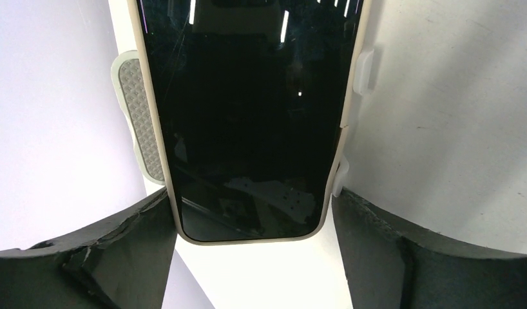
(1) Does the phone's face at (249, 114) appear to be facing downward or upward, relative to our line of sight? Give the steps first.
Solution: Normal (right, down, forward): x=0.07, y=0.52, z=-0.85
Result: down
